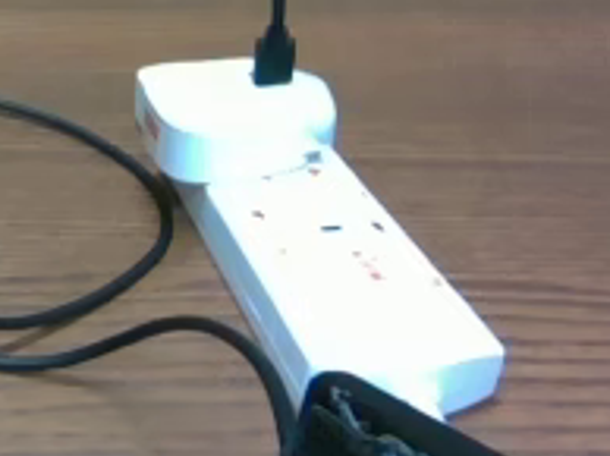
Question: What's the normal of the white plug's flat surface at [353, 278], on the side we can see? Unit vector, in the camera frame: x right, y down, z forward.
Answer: [0.15, -0.80, -0.58]

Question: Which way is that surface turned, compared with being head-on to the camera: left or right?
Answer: Right.

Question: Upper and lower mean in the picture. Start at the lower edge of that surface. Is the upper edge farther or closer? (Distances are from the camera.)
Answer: Farther.

